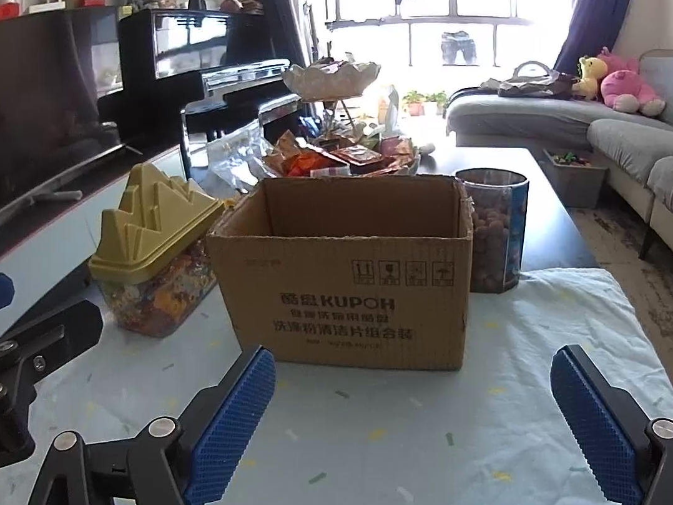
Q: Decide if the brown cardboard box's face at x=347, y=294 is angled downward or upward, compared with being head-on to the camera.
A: Down.
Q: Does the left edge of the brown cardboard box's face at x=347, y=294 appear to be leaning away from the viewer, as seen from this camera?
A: Yes.
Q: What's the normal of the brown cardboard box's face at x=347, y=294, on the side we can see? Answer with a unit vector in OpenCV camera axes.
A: [-0.22, 0.52, -0.82]
